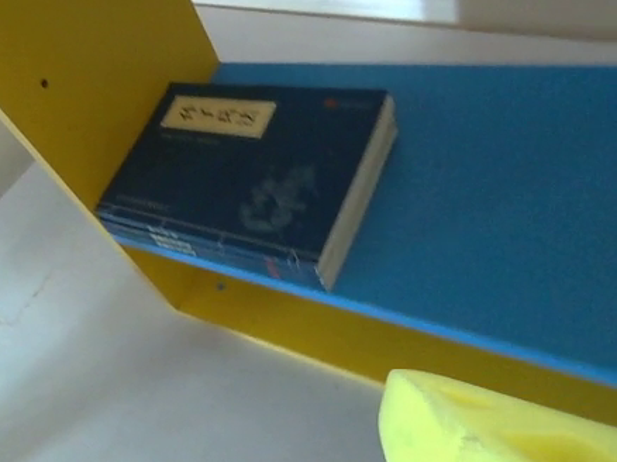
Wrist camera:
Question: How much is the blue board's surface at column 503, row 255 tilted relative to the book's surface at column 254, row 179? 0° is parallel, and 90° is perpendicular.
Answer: 1°.

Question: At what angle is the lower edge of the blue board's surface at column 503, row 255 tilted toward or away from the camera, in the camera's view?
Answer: Toward the camera by 27°.

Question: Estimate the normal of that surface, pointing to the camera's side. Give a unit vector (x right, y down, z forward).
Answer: (-0.27, -0.48, -0.83)

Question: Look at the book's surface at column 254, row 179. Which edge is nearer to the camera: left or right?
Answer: The right edge.

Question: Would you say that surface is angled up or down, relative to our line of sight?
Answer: Up.

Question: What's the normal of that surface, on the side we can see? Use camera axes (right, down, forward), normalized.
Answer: (-0.28, -0.49, -0.82)

